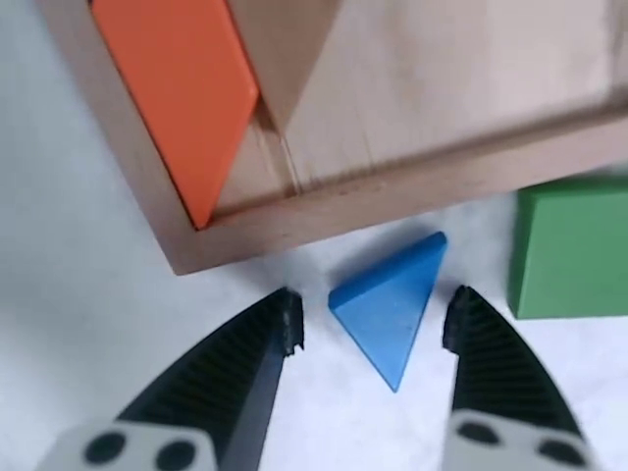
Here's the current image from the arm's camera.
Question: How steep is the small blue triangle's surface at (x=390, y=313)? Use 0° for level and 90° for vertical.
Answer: 2°

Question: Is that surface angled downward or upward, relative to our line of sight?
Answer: downward

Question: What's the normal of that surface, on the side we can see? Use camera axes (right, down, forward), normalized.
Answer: (0.03, 0.39, -0.92)

